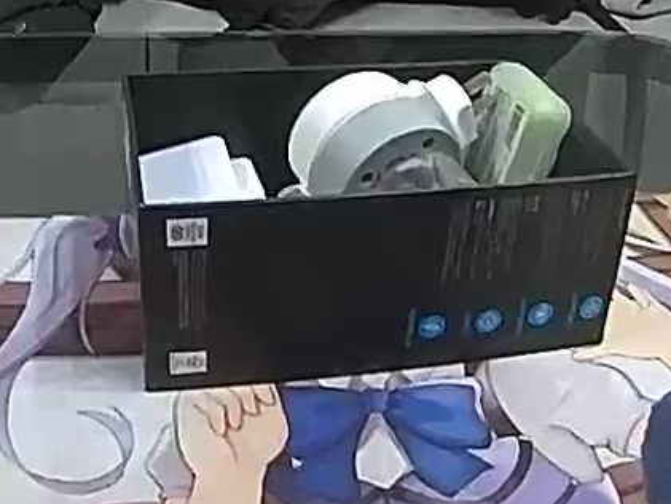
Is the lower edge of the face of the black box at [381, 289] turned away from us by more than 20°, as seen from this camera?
yes
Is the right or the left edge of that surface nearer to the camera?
left
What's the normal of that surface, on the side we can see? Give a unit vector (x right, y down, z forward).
[0.23, 0.51, -0.83]
